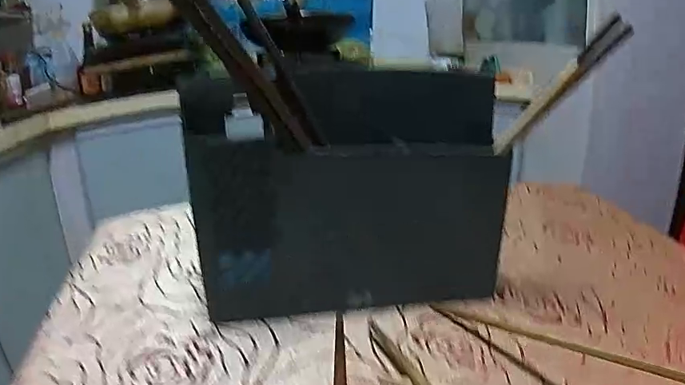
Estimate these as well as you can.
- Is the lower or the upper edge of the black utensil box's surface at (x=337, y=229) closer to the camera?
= upper
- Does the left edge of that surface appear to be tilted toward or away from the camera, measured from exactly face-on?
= toward
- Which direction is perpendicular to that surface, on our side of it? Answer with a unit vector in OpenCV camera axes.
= [0.16, 0.31, -0.94]
